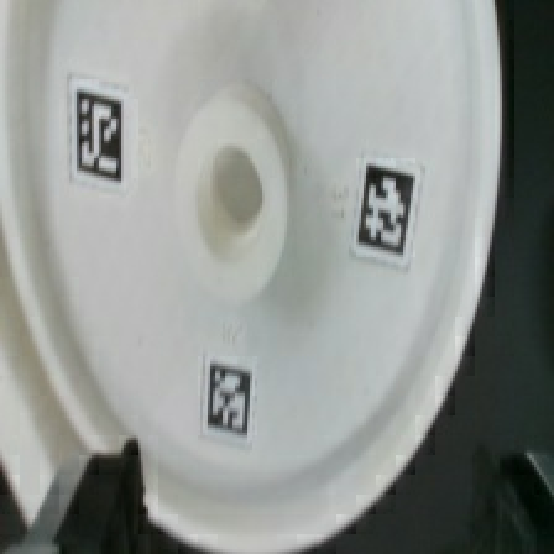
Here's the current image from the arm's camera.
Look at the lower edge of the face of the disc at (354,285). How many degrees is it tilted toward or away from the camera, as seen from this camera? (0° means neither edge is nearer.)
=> Away by 22°
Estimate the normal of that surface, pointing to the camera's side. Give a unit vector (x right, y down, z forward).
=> x=-0.07, y=0.36, z=-0.93
